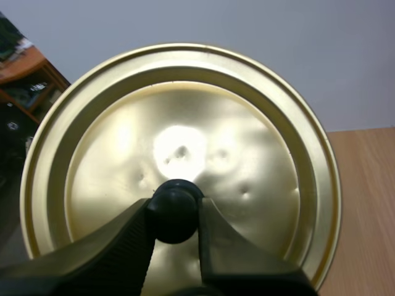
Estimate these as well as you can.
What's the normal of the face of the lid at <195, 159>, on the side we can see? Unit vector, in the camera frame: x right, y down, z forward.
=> [-0.04, -0.11, -0.99]
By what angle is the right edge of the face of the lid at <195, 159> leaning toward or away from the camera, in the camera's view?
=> Toward by 3°
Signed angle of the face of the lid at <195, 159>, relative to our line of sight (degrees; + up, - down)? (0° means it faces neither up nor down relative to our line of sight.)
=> 4
